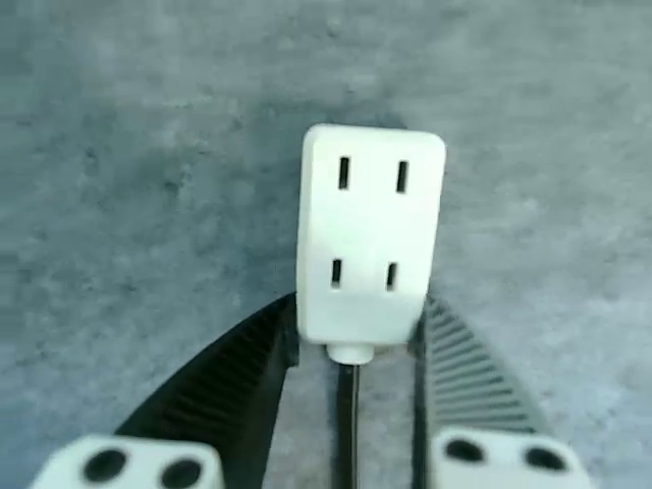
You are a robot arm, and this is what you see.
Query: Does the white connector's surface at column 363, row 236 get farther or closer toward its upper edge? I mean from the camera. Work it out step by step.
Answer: Normal (right, down, forward): [0.03, 0.37, -0.93]
Result: closer
